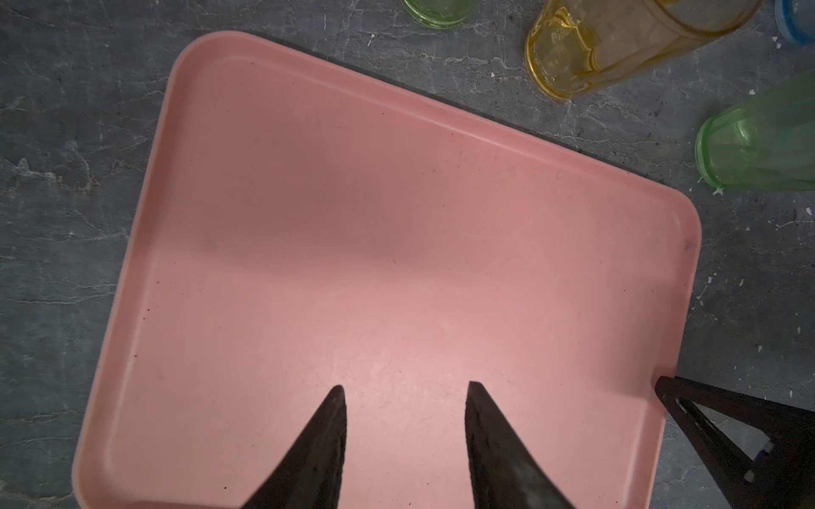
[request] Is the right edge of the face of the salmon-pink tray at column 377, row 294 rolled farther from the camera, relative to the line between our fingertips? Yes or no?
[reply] yes
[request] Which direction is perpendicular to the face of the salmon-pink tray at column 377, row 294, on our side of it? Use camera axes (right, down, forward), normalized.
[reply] [0.18, 0.06, -0.98]
